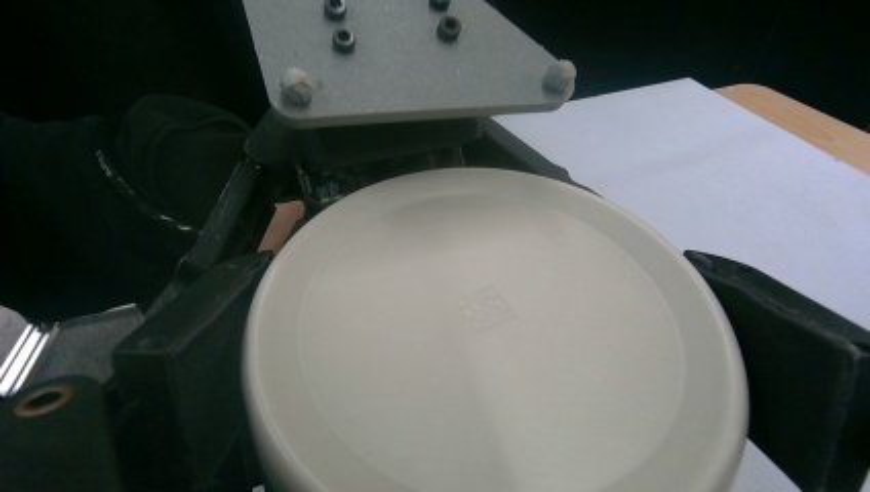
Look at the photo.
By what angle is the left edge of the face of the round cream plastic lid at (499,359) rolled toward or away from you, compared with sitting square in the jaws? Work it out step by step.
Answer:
Normal (right, down, forward): x=0.03, y=-0.67, z=-0.74
Line between the fingertips: x=1.00, y=0.01, z=0.01
Result: 1 deg toward
